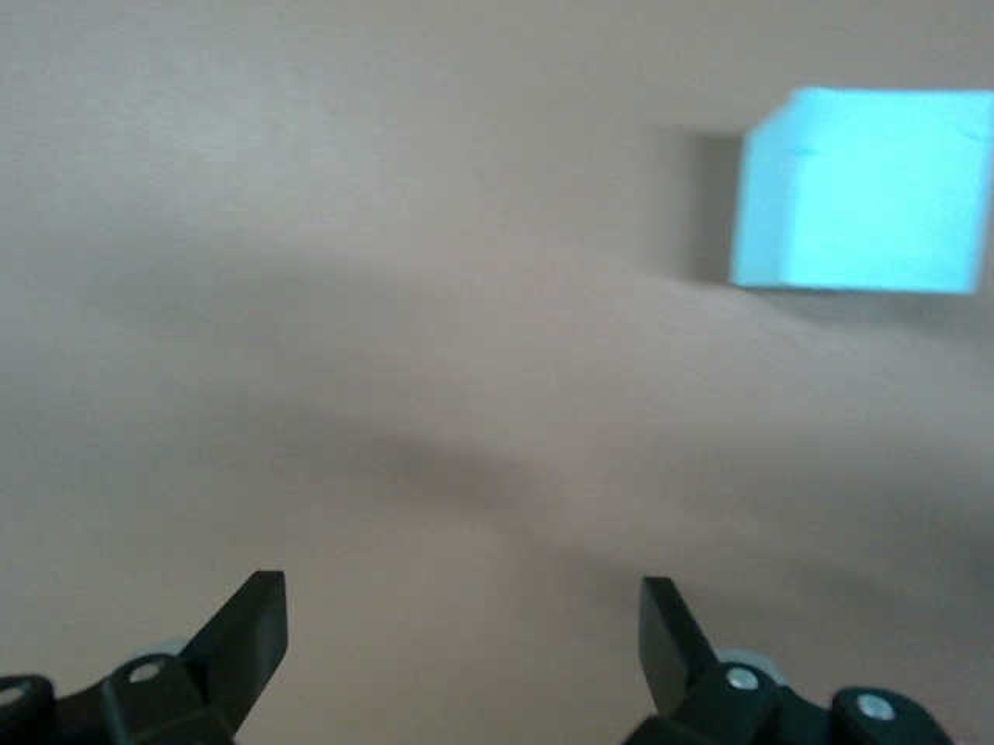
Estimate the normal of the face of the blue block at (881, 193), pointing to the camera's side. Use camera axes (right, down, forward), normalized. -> (-0.07, 0.11, -0.99)
